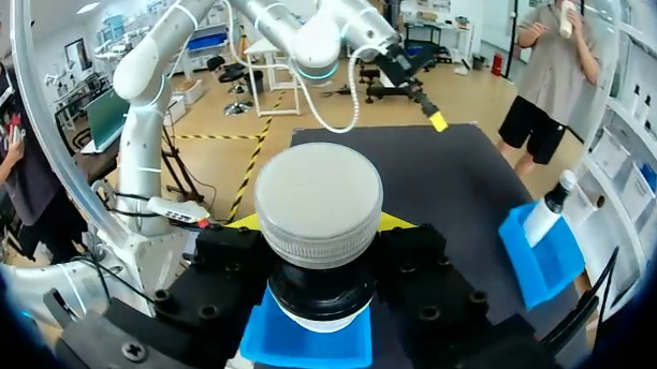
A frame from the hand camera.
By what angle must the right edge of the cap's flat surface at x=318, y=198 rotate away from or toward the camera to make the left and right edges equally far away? turn it away from the camera by 2 deg
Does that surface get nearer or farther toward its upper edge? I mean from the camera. farther
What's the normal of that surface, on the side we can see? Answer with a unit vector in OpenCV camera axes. (0.01, -0.51, -0.86)
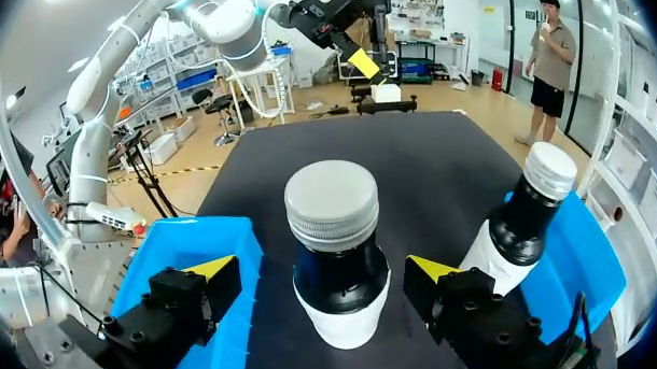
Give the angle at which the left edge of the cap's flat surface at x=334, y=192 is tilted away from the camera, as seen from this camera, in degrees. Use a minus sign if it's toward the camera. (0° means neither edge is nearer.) 8
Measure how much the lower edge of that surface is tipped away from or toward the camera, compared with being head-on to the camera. toward by 46 deg
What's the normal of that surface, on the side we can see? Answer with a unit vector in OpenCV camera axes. (-0.11, -0.74, -0.67)
